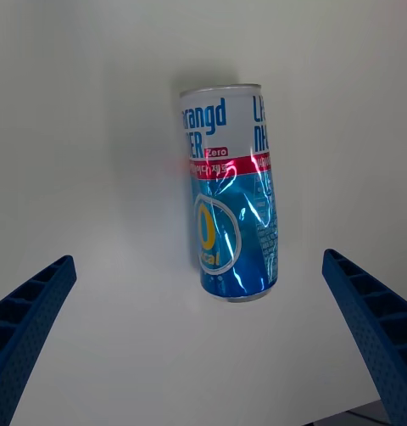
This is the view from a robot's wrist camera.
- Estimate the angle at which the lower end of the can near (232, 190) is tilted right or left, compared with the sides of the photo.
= 6 deg right
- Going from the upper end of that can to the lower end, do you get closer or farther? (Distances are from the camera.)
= Farther
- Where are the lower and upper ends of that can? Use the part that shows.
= (244, 300) and (221, 85)
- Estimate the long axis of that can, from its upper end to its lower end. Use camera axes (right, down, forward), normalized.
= x=0.12, y=0.96, z=0.25
